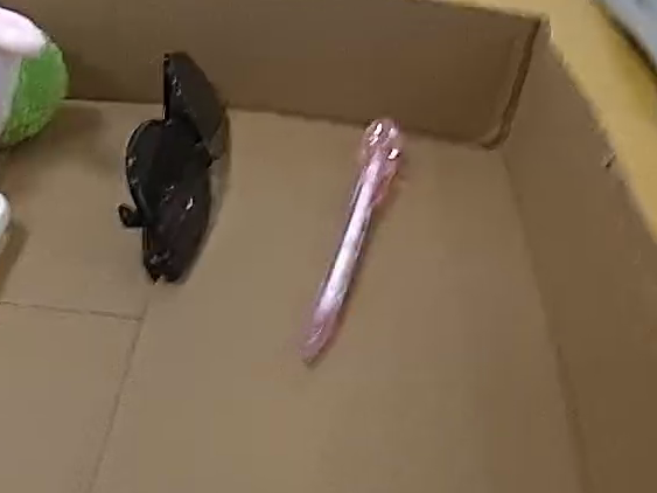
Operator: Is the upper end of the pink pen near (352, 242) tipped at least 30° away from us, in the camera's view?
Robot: yes
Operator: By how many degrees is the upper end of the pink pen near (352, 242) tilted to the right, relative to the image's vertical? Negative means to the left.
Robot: 19
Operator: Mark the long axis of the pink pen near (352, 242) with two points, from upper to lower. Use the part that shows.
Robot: (393, 121) and (309, 362)
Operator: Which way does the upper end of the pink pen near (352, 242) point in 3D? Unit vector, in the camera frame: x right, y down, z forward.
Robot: [0.25, -0.63, 0.73]
